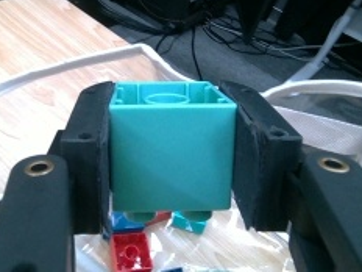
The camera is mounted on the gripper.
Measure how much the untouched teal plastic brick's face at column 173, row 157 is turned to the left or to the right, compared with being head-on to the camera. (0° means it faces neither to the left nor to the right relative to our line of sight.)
6 degrees right
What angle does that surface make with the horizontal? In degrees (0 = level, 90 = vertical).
60 degrees
